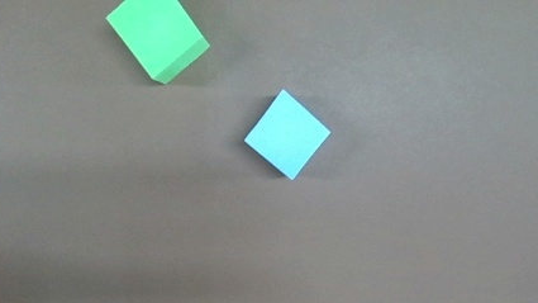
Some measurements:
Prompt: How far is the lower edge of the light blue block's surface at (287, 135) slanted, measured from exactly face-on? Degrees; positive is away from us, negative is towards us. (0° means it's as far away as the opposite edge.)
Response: 0

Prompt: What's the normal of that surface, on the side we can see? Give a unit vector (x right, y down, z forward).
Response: (-0.02, 0.03, -1.00)

